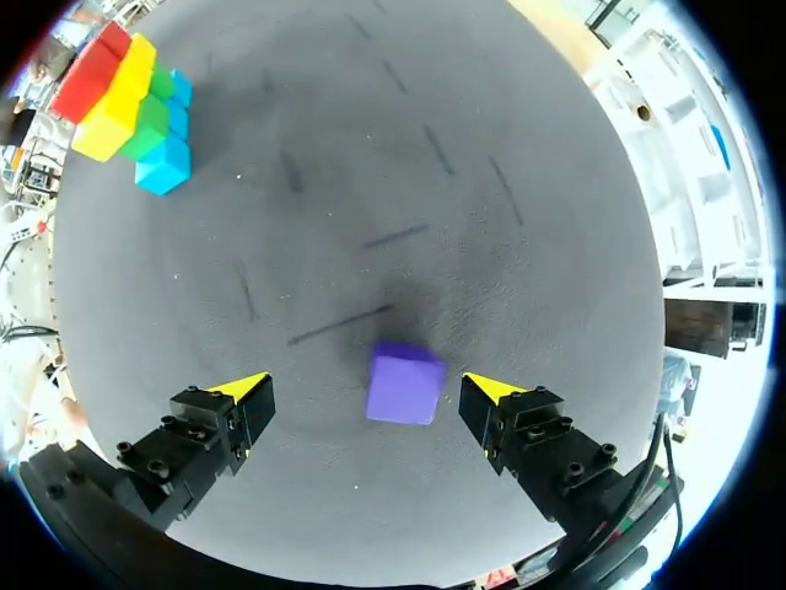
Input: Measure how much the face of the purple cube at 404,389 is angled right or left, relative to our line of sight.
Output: 7° right
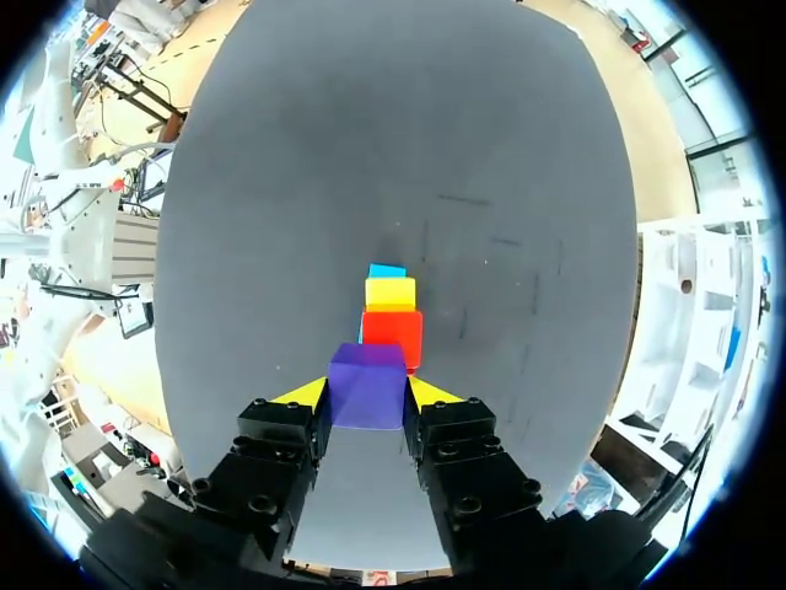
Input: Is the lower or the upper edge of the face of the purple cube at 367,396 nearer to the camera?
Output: the upper edge
